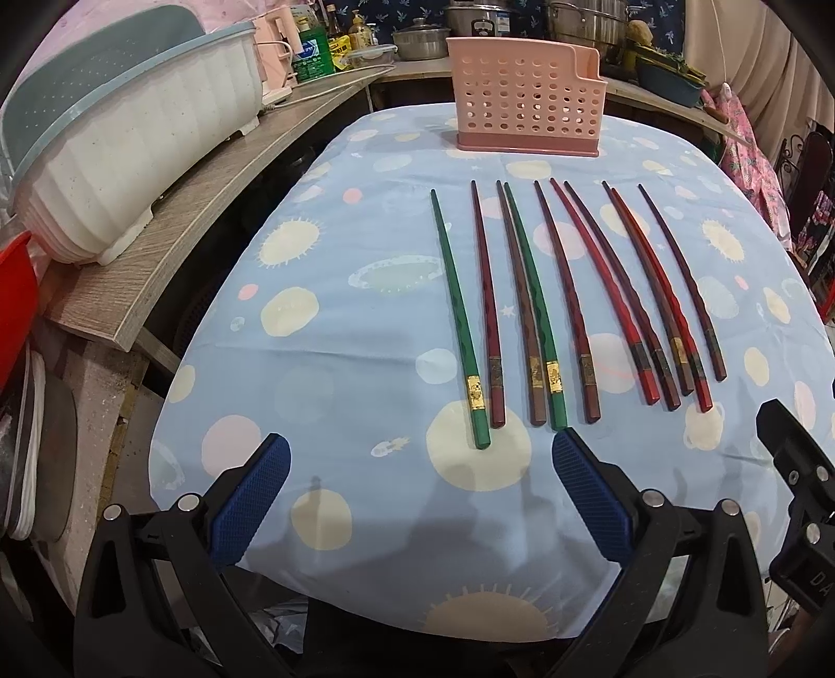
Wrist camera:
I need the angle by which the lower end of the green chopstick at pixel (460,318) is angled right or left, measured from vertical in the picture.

right by 11°

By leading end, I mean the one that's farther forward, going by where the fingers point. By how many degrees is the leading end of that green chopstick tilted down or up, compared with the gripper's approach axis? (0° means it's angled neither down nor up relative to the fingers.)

up by 39°

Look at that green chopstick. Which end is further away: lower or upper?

the upper end

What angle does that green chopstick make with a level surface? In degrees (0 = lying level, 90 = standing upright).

1°

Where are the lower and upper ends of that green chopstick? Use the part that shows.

(484,449) and (432,189)

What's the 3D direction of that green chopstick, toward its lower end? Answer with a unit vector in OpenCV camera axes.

[0.08, 0.82, -0.57]

